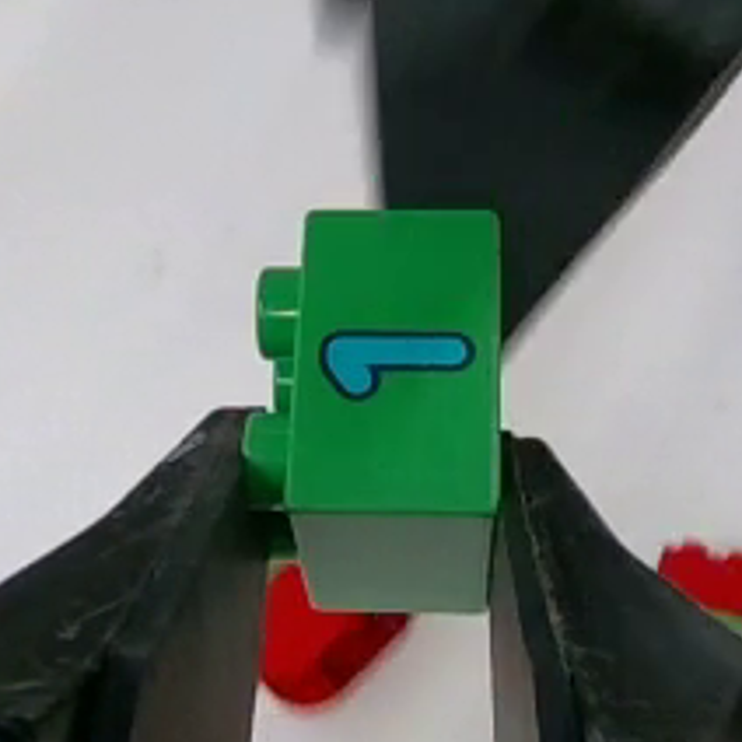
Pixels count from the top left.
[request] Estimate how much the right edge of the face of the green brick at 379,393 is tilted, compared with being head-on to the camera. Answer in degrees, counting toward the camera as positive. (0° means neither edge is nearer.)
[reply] 5
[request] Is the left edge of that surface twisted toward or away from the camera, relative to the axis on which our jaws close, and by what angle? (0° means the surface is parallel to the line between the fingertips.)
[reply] Away by 2 degrees.
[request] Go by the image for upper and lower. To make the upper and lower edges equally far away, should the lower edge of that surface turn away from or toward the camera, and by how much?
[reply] Turn it away from the camera by 19 degrees.
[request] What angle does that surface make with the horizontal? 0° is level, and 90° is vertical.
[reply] 21 degrees.
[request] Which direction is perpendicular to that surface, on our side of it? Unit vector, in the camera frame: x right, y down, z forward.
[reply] x=-0.09, y=-0.35, z=-0.93
